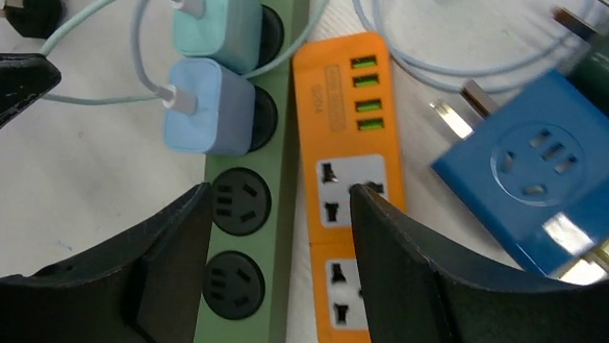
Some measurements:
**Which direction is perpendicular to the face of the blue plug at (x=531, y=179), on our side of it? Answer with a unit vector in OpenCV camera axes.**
x=-0.27, y=0.00, z=-0.96

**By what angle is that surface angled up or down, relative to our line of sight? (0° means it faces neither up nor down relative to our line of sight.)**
1° down

